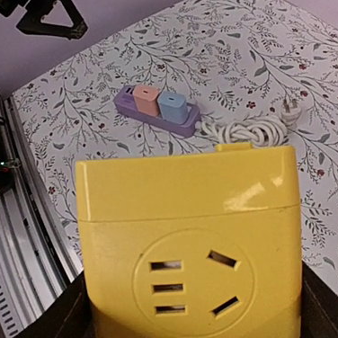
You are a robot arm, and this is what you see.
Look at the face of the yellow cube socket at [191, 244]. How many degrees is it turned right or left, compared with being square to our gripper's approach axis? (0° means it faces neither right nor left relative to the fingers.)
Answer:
right by 4°
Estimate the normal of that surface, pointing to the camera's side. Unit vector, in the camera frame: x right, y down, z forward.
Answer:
(-0.03, 0.03, -1.00)
